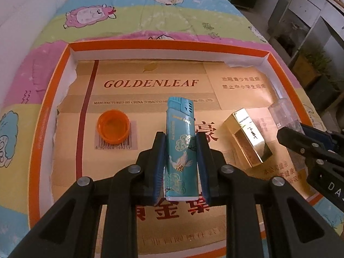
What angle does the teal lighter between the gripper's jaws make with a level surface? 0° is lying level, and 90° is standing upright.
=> 6 deg
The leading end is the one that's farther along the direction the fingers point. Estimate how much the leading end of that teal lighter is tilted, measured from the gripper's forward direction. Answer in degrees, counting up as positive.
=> 42
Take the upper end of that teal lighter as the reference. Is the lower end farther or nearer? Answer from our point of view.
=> nearer
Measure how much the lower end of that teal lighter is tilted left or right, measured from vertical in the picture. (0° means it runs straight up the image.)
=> 0 deg
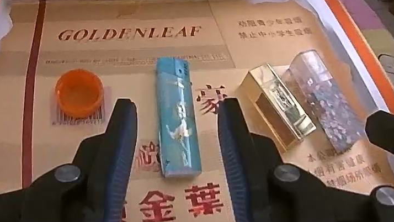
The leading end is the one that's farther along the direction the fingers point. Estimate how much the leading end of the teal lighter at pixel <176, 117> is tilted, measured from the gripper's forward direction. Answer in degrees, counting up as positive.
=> 33
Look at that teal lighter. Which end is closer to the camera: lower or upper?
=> the lower end
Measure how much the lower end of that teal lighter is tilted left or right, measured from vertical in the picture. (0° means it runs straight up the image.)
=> right by 5 deg
